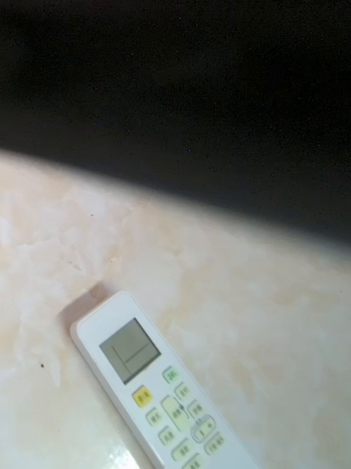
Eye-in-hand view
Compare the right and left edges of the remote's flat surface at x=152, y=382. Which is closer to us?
Left.

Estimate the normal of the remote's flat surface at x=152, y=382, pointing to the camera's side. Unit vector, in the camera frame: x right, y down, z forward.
(0.55, -0.30, -0.78)

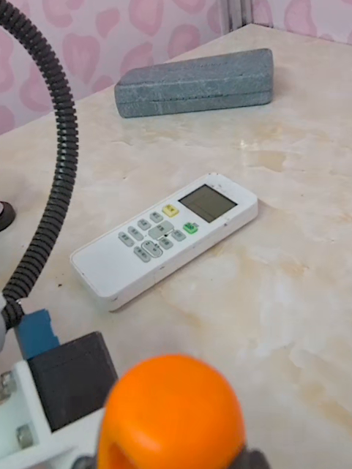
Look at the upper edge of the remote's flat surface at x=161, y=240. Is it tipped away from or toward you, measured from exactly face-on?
Away.

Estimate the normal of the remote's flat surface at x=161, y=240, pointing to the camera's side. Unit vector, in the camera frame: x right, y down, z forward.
(-0.13, -0.76, -0.64)

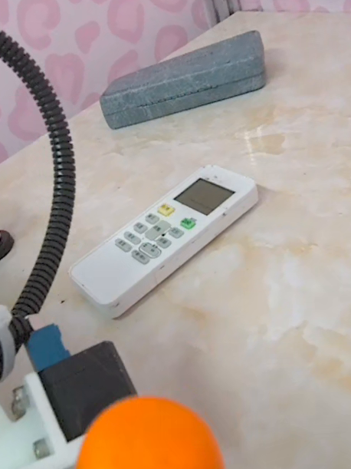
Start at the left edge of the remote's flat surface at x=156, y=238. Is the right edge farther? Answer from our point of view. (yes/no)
No.

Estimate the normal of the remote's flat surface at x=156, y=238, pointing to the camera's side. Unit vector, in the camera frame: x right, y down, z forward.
(-0.27, -0.76, -0.59)

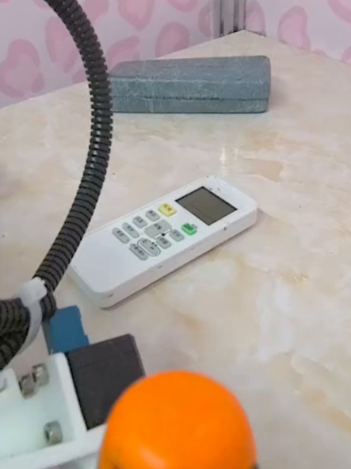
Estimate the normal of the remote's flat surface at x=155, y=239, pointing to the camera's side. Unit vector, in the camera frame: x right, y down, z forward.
(-0.02, -0.79, -0.62)

